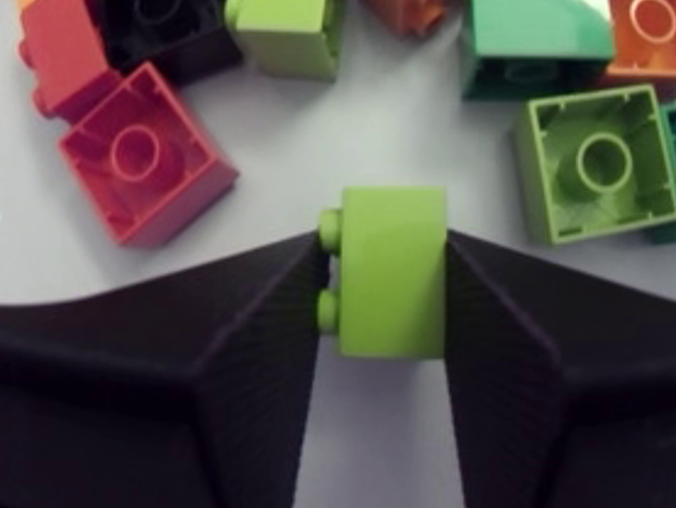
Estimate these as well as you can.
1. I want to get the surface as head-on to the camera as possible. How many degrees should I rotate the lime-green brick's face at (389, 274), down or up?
turn it up by 8 deg
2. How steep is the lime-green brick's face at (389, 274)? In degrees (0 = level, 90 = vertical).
8 deg
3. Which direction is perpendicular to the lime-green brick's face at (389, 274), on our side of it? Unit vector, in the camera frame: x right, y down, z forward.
(-0.03, 0.09, -0.99)
